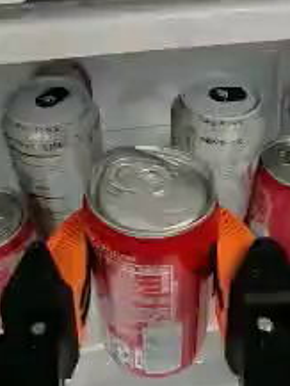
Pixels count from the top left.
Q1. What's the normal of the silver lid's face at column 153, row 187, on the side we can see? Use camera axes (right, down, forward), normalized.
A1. (0.05, -0.67, -0.74)

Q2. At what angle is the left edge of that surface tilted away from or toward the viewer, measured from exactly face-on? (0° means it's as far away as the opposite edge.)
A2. 5 deg toward the viewer

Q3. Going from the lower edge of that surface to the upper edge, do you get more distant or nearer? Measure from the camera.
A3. more distant

